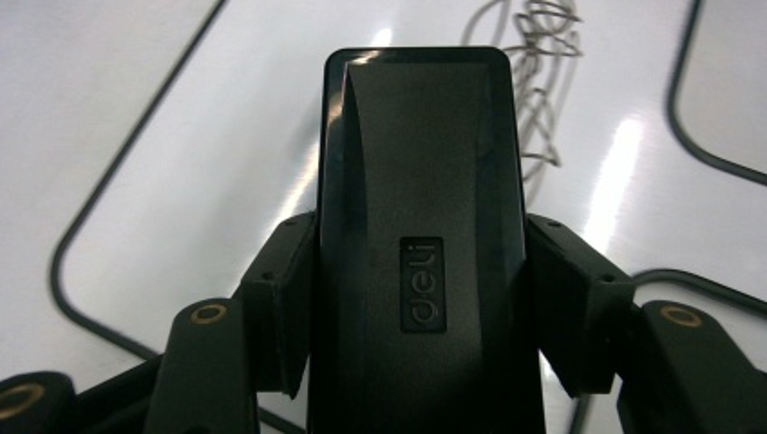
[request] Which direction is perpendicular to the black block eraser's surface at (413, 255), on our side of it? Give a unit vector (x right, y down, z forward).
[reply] x=0.01, y=-0.28, z=-0.96
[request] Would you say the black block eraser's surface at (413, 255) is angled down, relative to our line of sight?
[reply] no
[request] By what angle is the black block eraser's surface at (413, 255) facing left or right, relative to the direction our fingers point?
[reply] right by 1°
